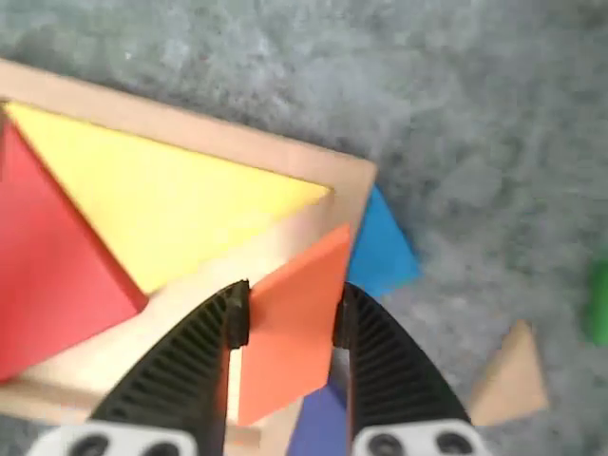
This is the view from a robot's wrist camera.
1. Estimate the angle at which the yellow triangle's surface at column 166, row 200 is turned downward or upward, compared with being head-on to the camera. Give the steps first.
Normal (right, down, forward): (-0.02, 0.32, -0.95)
Result: Downward by 16°.
